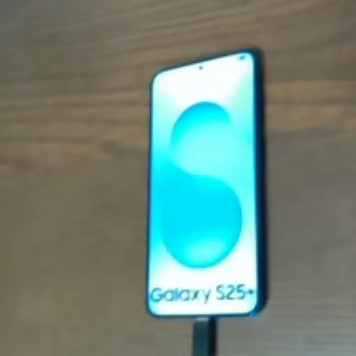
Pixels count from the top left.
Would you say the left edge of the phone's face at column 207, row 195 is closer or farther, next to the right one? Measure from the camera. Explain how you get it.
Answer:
Normal (right, down, forward): x=-0.52, y=-0.23, z=-0.82
Result: Farther
